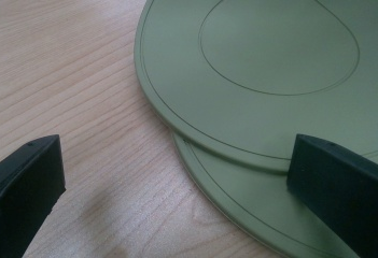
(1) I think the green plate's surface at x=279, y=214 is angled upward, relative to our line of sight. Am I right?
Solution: yes
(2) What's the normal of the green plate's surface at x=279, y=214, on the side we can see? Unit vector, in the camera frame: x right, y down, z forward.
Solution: (0.03, -0.48, -0.88)
